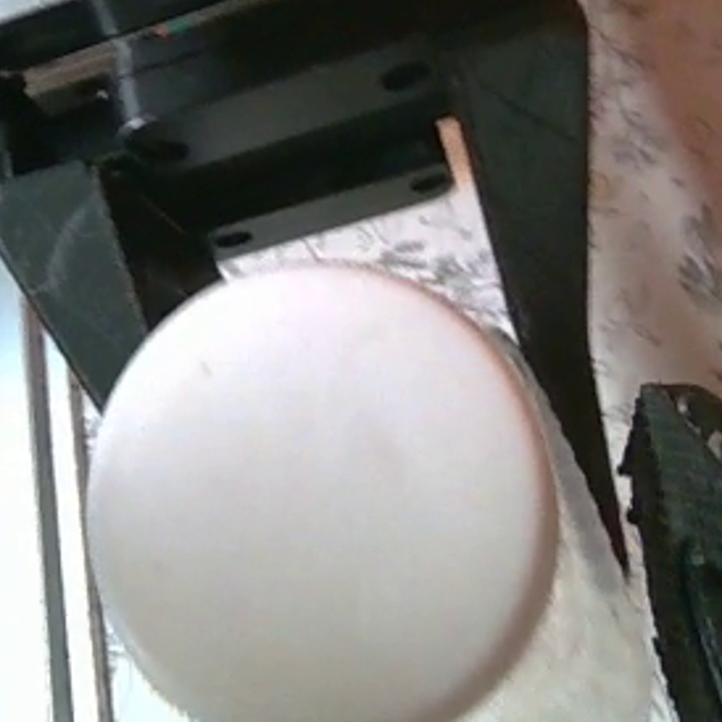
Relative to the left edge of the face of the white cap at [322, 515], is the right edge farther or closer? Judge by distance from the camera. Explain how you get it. Normal (right, down, forward): [-0.15, -0.20, -0.97]
Result: closer
